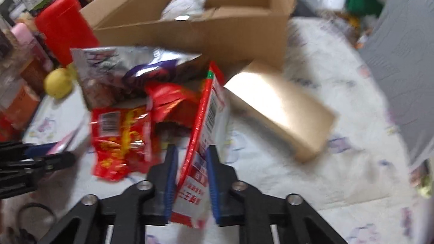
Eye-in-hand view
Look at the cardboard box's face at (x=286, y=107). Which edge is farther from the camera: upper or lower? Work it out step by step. Normal (right, down, forward): x=-0.10, y=-0.44, z=-0.89
Result: Upper
